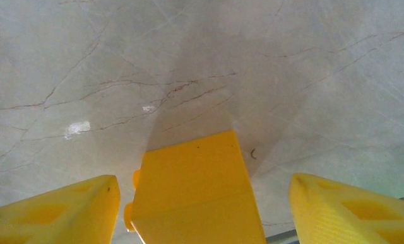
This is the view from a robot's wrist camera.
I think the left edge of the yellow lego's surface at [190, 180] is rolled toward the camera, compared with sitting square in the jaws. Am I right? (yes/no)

No.

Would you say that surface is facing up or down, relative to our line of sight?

Up.

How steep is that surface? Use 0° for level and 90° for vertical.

85 deg.

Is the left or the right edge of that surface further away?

The left edge.

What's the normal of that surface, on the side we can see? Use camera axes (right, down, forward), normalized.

x=-0.25, y=-0.75, z=-0.61

